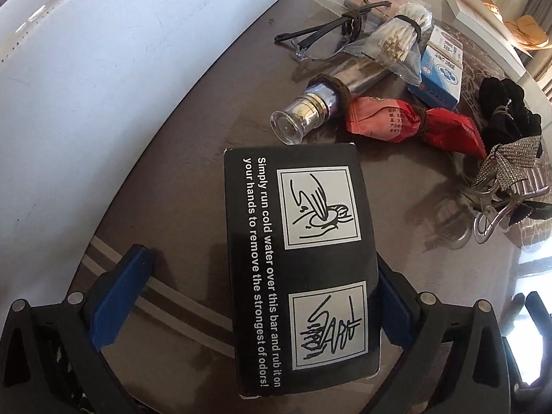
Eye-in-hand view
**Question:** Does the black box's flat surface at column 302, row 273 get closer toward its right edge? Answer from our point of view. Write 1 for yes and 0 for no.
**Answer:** 0

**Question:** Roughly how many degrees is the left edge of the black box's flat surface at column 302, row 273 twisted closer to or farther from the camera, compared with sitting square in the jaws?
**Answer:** 2° farther from the camera

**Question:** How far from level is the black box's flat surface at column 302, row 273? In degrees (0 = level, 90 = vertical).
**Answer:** 1°

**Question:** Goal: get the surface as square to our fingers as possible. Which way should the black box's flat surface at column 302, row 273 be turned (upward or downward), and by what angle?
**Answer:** turn it 37° downward

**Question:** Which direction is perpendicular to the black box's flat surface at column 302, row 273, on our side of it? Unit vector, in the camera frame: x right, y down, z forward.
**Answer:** (0.09, -0.25, -0.96)

